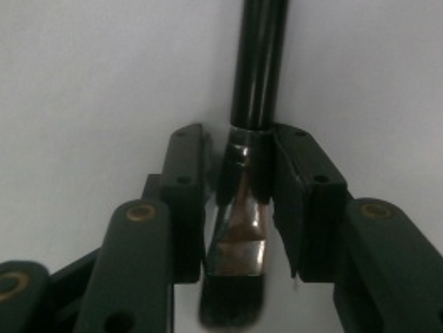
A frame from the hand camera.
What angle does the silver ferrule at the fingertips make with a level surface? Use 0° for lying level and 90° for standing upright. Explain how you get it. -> Ends: upper column 250, row 129; lower column 233, row 279
Axis, lower to upper (right, down, forward): x=0.10, y=-0.96, z=-0.27
Up: x=0.06, y=0.29, z=-0.95
Result: 1°
